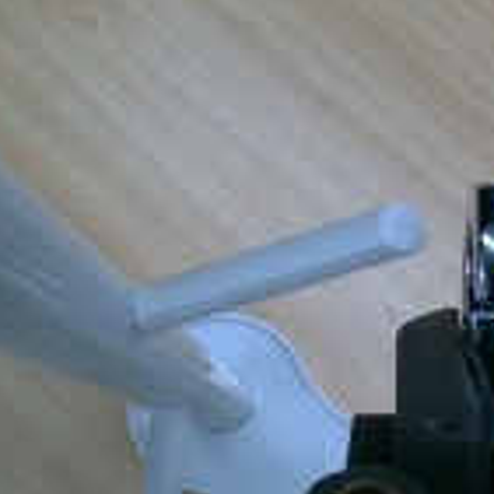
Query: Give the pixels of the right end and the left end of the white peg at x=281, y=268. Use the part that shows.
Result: x=421, y=223 and x=134, y=316
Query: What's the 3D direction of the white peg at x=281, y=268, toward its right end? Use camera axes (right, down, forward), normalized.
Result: [0.74, -0.27, -0.62]
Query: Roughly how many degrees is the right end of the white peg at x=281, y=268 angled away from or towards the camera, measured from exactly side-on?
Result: 38° towards
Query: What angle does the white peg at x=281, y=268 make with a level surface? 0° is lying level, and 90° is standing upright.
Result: 33°
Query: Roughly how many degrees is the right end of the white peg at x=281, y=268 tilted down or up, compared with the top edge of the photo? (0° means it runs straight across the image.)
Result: 18° up
